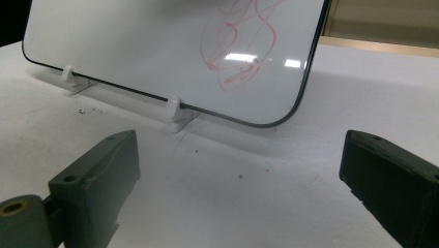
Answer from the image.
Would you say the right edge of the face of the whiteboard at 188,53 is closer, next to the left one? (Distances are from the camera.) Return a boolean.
true
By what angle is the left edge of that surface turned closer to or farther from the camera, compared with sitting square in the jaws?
24 degrees farther
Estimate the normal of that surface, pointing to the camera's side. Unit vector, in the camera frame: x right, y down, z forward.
(-0.40, -0.06, -0.92)
